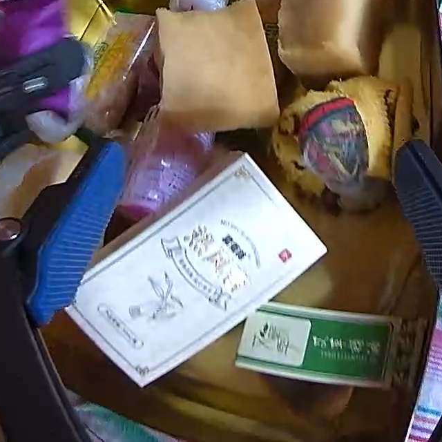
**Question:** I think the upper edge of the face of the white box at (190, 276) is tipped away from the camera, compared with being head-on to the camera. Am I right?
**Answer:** no

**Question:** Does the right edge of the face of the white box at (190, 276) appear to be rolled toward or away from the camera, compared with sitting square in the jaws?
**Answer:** away

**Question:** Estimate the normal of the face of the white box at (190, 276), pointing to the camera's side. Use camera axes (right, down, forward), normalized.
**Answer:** x=0.10, y=0.15, z=-0.98

